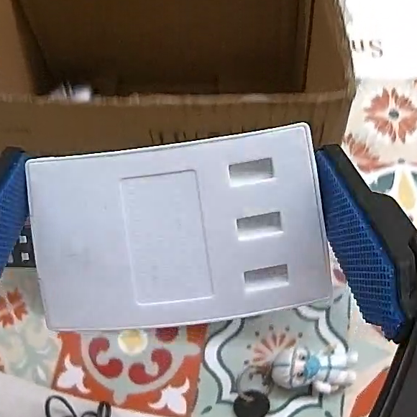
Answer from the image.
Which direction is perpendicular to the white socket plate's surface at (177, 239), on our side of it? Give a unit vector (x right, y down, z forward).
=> (0.02, 0.07, -1.00)
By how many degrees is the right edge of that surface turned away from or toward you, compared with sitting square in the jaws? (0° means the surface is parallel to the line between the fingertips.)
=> 4 degrees toward.
